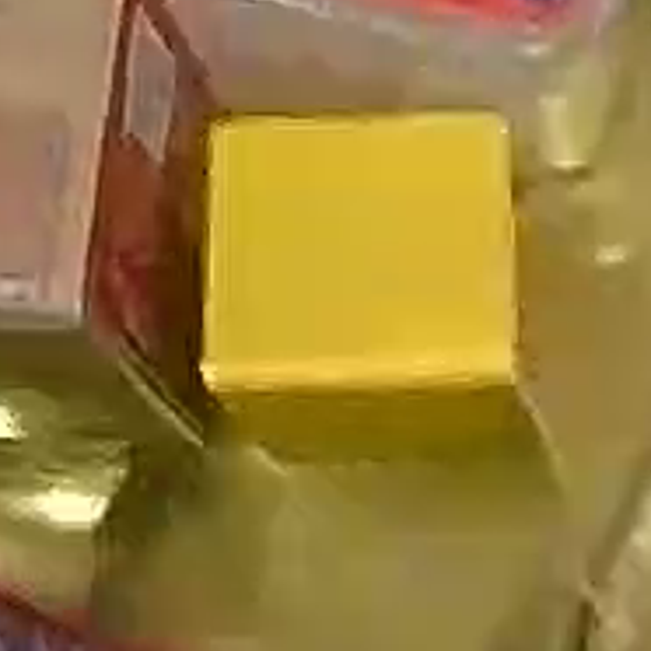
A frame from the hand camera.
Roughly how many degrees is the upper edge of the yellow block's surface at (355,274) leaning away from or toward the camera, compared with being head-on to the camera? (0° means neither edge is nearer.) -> Away by 19°.
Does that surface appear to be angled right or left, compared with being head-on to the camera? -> Left.
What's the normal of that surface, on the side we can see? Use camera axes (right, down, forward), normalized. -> [-0.17, -0.30, -0.94]
